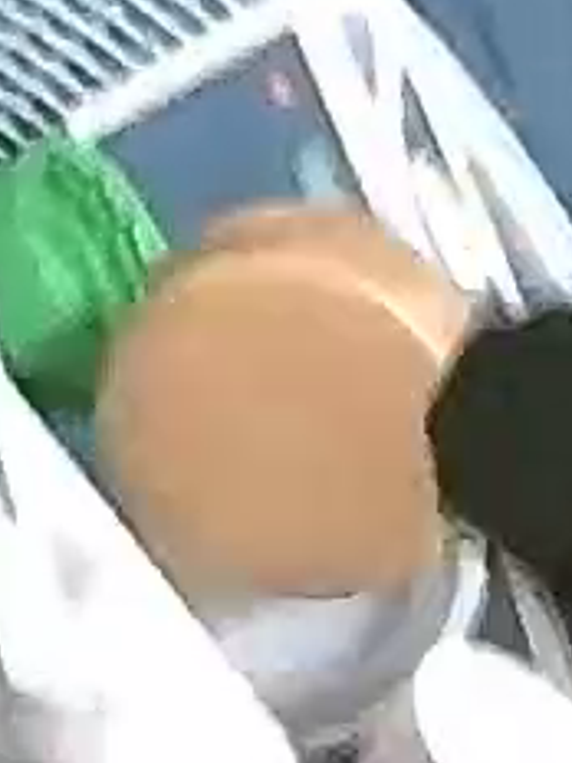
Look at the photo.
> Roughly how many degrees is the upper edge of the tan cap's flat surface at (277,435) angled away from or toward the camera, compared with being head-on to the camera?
16° toward
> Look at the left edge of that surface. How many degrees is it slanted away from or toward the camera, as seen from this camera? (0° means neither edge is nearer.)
1° toward
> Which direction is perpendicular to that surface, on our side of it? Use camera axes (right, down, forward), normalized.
x=0.02, y=0.24, z=-0.97
